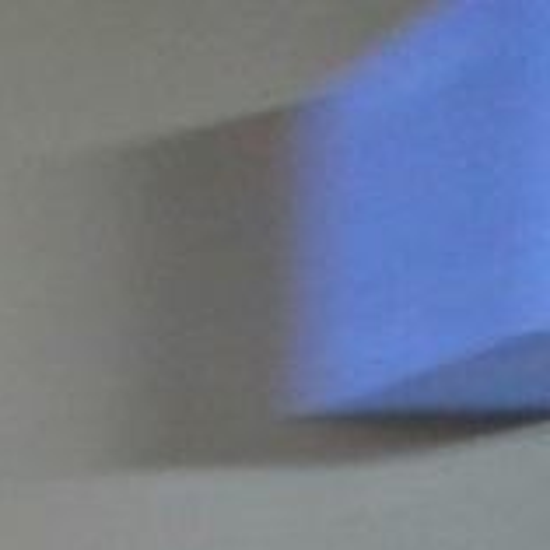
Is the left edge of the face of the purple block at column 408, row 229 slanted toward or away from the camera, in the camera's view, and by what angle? 59 degrees away
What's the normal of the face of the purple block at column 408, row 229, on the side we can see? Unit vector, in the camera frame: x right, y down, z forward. x=-0.88, y=0.08, z=-0.46
